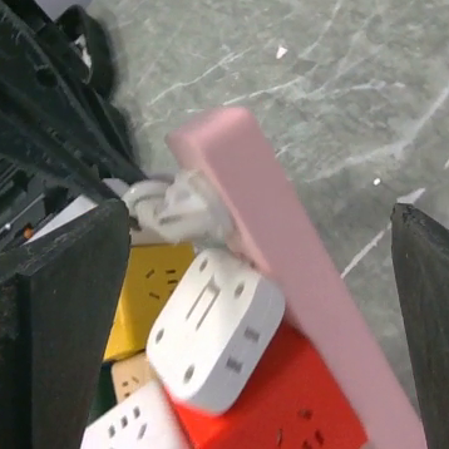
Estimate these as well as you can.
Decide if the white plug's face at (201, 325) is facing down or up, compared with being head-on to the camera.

up

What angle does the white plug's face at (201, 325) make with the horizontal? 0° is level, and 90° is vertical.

23°

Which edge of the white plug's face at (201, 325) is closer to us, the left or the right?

right

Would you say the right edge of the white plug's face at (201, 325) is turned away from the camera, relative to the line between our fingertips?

no

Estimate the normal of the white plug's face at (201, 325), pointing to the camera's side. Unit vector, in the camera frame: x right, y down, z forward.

x=-0.77, y=-0.46, z=-0.45

